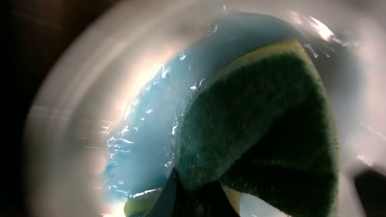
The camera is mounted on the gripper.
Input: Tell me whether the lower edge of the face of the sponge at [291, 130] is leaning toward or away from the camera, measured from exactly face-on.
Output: away
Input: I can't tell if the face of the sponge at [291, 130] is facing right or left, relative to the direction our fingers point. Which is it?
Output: right
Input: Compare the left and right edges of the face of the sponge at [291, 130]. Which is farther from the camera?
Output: right
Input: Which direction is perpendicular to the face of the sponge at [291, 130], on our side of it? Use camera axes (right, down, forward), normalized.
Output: (0.26, 0.33, -0.91)
